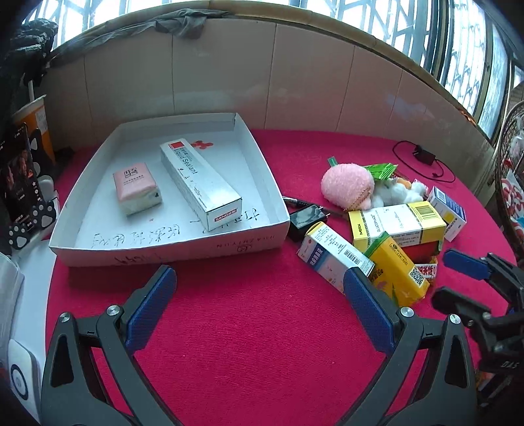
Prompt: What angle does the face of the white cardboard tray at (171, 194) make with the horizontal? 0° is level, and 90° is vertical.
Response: 0°.

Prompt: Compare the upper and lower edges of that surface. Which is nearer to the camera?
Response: The lower edge.

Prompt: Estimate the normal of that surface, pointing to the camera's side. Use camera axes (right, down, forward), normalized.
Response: [0.13, -0.70, -0.71]

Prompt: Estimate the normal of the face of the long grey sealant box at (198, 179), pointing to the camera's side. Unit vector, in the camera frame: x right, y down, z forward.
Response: [0.14, -0.70, -0.70]

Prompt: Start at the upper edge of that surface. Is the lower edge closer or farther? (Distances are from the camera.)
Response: Closer.

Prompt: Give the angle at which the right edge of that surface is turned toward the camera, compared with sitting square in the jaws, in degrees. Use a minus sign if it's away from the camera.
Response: -7

